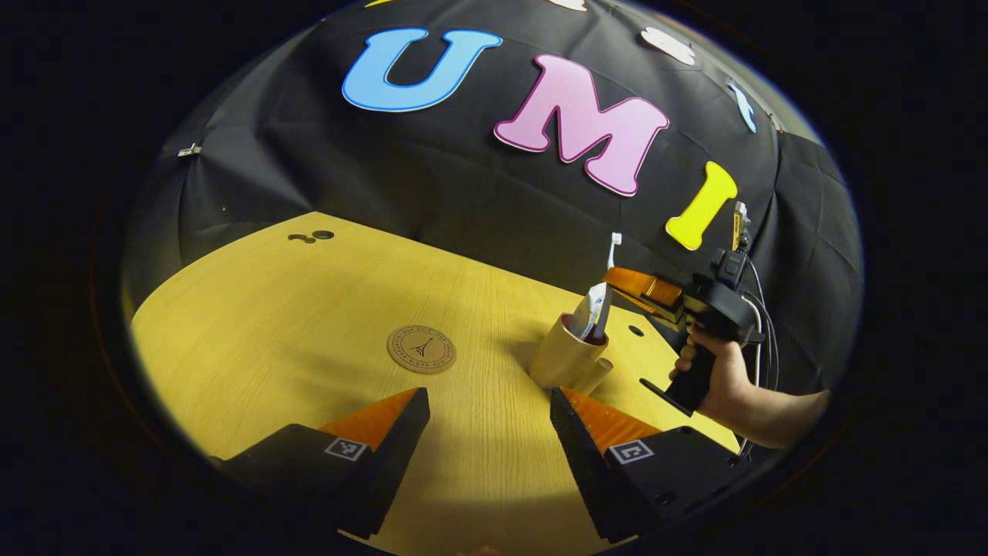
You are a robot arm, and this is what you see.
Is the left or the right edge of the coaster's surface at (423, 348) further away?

Right.

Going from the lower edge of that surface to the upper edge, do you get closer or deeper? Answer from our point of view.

Deeper.

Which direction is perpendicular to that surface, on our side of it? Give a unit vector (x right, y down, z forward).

x=0.37, y=-0.83, z=-0.42

